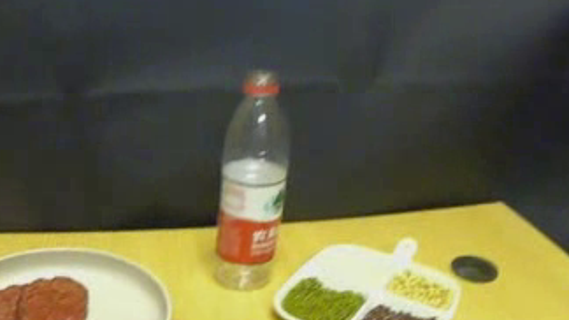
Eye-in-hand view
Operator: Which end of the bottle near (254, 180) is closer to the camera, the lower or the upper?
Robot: Upper
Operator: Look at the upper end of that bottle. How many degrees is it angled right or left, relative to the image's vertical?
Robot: 6 degrees right
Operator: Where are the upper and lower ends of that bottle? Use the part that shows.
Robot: (263, 71) and (238, 289)
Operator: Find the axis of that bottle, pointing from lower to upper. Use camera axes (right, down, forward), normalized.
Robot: [0.10, -0.98, -0.18]
